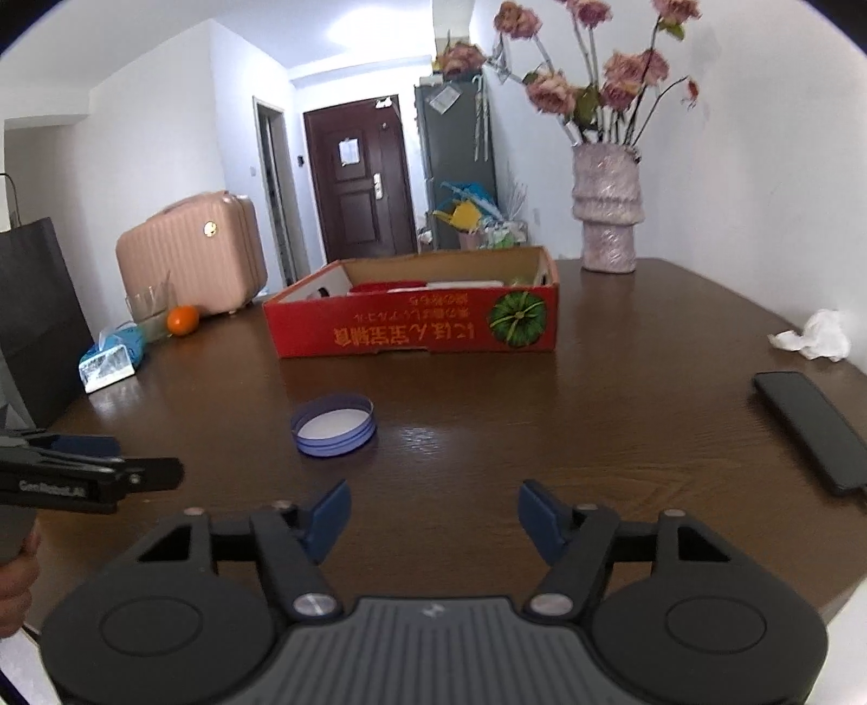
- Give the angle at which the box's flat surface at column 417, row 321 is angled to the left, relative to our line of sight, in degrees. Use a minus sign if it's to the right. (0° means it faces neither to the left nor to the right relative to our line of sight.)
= 14
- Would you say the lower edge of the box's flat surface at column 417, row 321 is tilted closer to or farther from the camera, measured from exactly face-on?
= Farther from the camera.
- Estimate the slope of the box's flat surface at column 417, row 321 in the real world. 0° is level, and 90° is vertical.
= 88°.
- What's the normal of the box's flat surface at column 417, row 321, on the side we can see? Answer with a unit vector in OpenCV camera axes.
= [-0.19, 0.45, -0.87]
